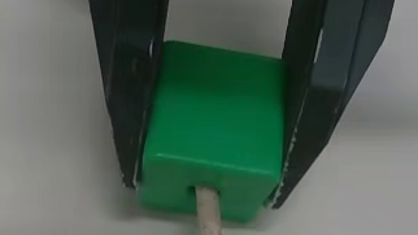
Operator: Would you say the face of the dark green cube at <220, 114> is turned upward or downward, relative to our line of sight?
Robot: up
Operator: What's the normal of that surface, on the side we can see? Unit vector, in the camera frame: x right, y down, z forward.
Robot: (0.14, -0.56, -0.82)
